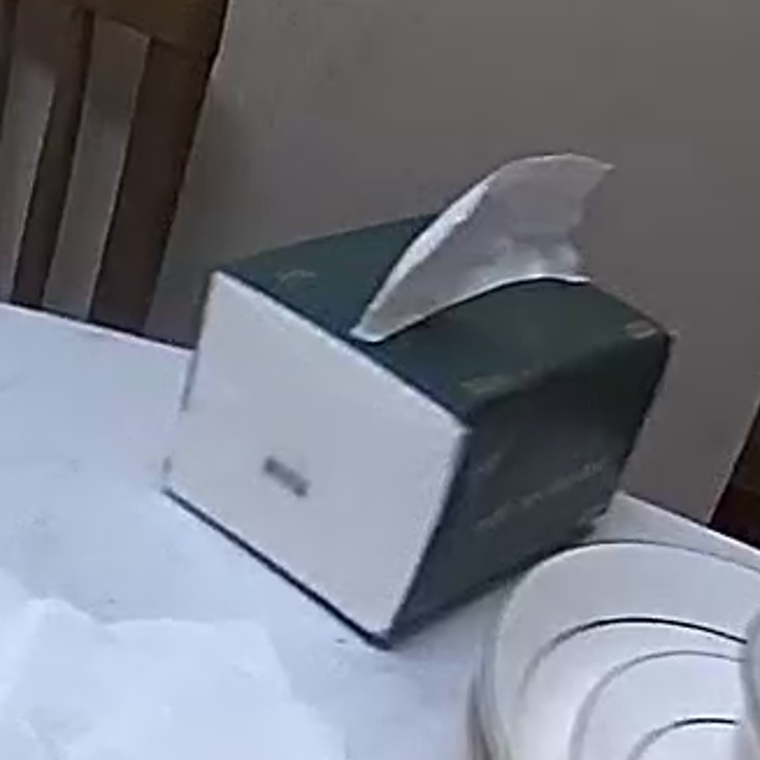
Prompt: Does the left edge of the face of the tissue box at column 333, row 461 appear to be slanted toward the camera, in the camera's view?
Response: No

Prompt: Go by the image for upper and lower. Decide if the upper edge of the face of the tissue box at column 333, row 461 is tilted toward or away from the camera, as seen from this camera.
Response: Toward

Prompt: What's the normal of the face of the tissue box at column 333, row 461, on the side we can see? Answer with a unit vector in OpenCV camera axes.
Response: (-0.53, 0.20, -0.83)

